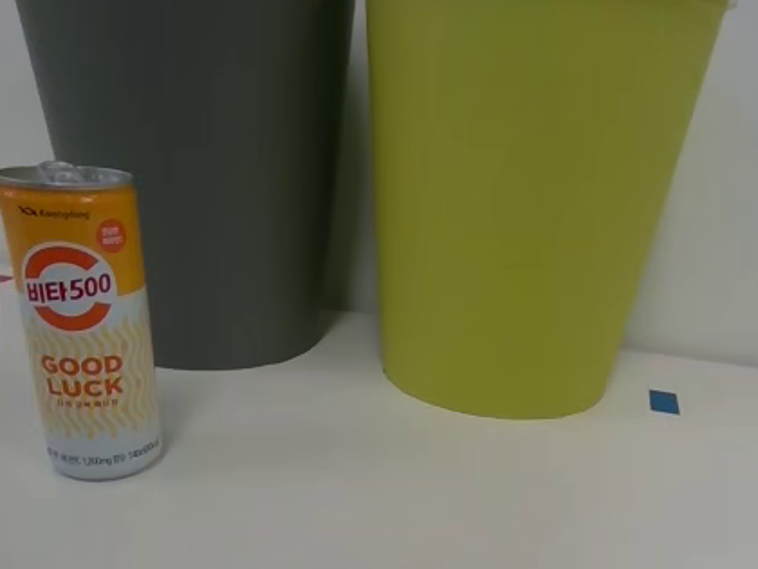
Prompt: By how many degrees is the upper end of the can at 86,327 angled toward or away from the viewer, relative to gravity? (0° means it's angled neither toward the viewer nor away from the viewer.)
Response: 0 deg

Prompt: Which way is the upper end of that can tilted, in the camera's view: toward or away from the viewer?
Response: toward the viewer

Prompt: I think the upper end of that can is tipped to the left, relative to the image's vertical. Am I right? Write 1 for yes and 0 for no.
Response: 1

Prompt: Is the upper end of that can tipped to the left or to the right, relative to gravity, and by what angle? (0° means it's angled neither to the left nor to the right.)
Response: 0 deg

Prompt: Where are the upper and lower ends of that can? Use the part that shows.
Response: 61,161 and 109,478

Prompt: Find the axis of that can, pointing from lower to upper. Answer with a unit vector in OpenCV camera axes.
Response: [0.06, -0.96, -0.26]

